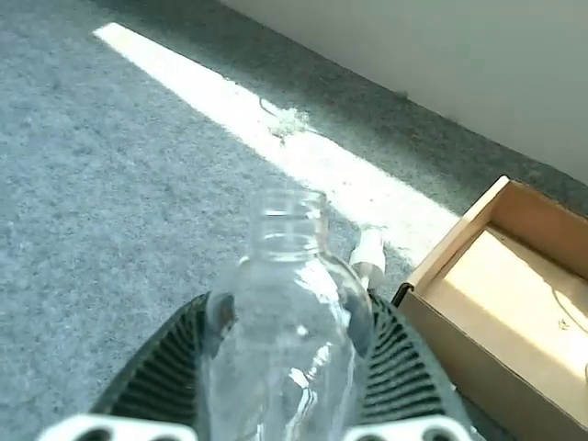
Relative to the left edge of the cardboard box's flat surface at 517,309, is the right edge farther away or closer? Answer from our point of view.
Farther away.
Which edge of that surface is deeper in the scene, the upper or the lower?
Upper.
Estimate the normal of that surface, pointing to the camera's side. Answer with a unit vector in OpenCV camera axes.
(0.15, -0.70, -0.70)
